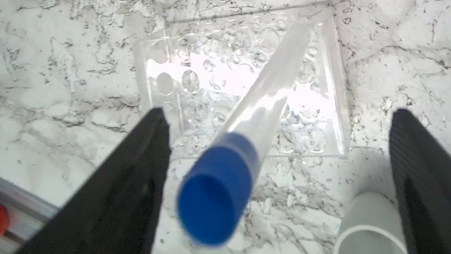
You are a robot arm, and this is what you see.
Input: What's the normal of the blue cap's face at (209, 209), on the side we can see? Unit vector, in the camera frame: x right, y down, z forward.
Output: x=-0.37, y=0.41, z=-0.83
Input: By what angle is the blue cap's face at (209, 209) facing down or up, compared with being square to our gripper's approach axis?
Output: 29° up.
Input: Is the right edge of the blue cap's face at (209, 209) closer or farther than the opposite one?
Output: Closer.
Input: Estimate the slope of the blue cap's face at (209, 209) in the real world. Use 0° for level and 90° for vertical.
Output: 4°.
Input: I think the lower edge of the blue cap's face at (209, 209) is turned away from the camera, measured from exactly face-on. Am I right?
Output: Yes.
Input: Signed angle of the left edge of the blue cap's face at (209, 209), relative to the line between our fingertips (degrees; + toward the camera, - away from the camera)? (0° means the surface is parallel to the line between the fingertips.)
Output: -14
